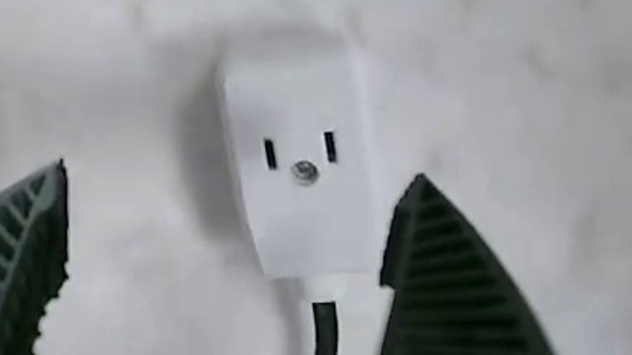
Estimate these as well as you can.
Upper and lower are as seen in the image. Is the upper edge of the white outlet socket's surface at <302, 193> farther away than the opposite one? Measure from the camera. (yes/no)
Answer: No
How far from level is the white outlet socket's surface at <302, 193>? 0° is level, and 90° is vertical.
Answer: 3°
